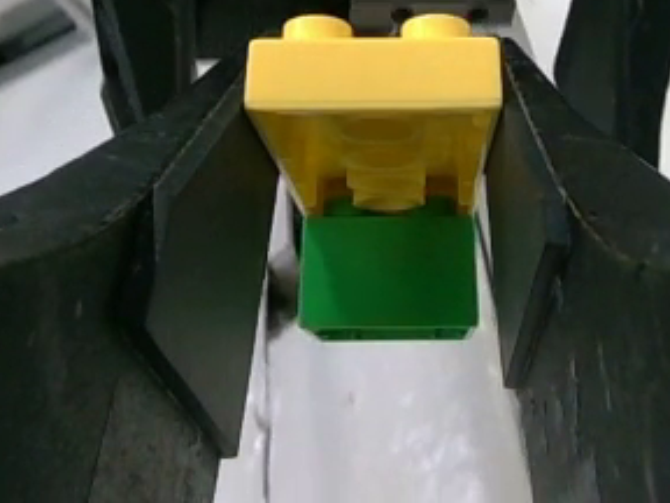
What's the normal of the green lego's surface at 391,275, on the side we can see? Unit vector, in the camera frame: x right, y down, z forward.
[-0.07, -0.20, -0.98]
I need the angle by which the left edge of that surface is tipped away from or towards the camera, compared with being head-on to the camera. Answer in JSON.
{"direction": "away", "degrees": 1}
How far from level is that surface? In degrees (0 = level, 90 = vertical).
34 degrees
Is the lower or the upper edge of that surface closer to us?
the lower edge
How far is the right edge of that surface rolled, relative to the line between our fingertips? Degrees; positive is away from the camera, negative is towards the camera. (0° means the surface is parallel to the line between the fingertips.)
1
